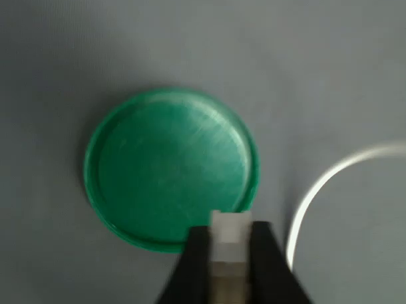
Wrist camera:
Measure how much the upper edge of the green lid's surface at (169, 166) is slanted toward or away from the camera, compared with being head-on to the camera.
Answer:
toward the camera by 18 degrees
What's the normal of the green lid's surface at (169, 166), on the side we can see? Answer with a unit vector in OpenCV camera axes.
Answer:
[0.07, 0.28, -0.96]
